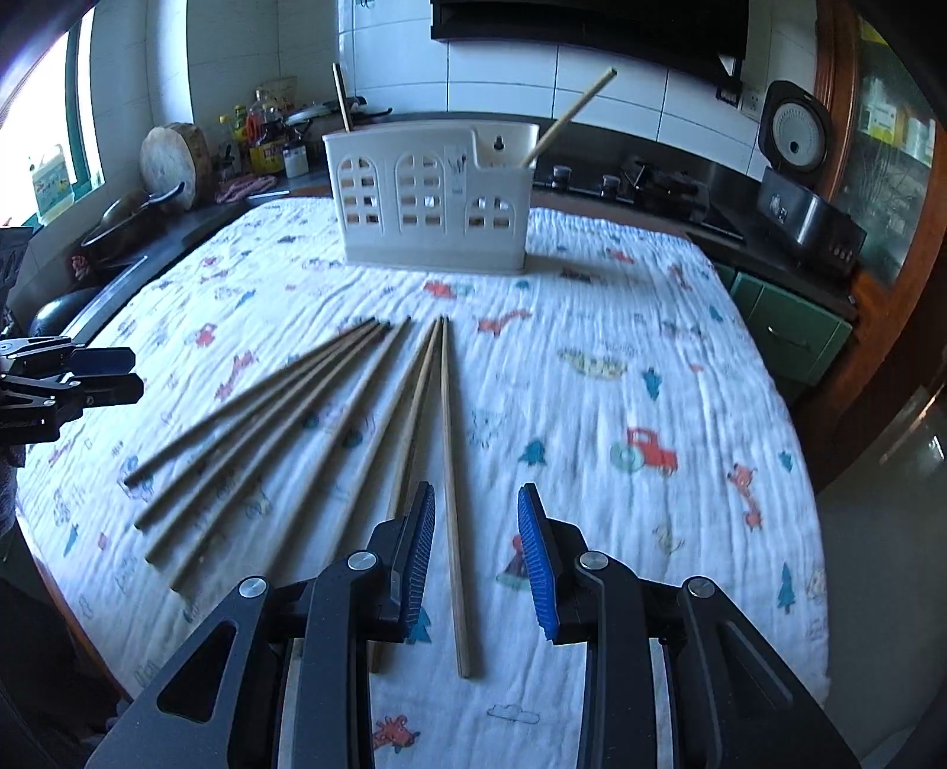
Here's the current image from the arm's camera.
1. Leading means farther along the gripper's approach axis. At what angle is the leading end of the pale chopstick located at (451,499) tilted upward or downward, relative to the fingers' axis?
Up by 35°.
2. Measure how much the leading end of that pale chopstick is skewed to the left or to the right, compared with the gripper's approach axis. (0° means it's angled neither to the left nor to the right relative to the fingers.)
Left by 6°.
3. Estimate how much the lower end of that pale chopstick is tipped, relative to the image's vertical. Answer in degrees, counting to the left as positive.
-3
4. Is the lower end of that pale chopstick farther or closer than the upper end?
Closer.
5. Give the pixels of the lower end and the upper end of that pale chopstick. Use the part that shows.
(463,678) and (443,317)
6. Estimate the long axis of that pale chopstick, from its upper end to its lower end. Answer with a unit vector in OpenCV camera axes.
x=0.08, y=0.73, z=-0.68
